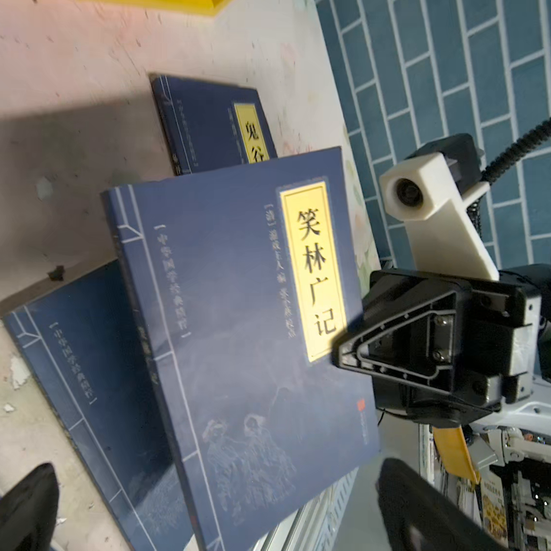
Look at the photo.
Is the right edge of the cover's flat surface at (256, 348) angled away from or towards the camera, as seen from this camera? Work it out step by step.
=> Normal (right, down, forward): (0.59, 0.06, -0.81)
Result: away
